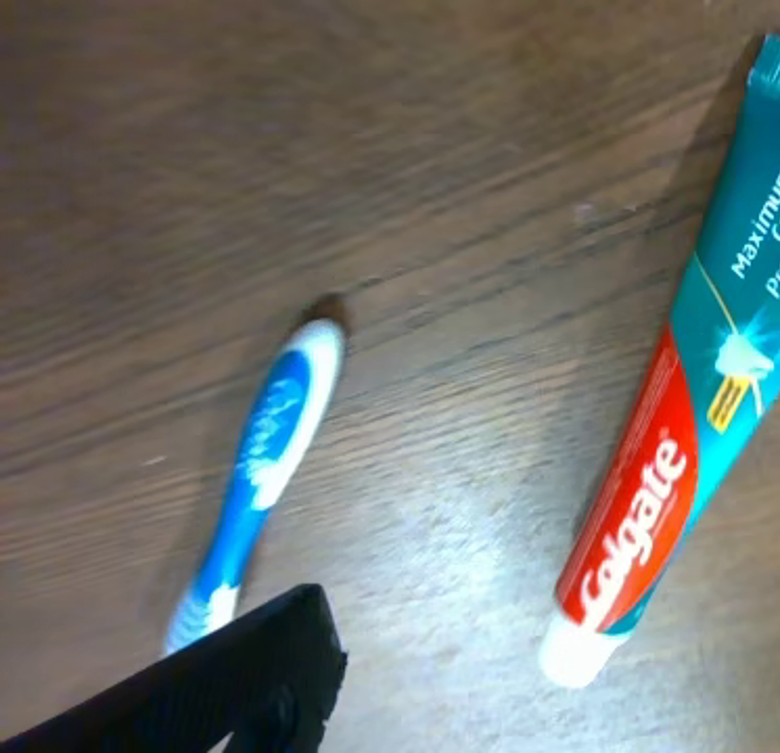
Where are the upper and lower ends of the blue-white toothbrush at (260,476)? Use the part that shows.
(327,319) and (184,656)
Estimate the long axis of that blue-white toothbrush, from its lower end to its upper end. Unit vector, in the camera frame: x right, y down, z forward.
(0.34, -0.73, -0.59)
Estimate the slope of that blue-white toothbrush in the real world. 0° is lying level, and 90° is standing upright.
2 degrees
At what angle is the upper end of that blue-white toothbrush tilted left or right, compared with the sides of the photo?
Right by 23 degrees
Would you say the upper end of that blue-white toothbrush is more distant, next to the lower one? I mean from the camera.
No
